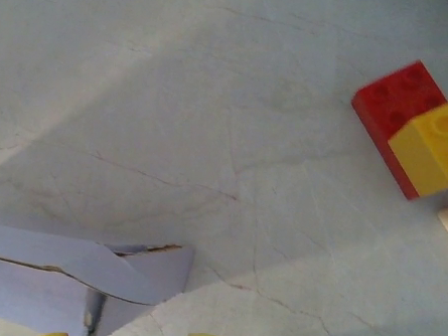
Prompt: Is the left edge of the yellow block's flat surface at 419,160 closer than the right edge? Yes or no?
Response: No

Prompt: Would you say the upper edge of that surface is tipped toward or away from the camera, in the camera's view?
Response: Toward

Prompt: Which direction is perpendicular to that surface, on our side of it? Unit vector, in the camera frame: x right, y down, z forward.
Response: x=-0.90, y=0.44, z=0.03

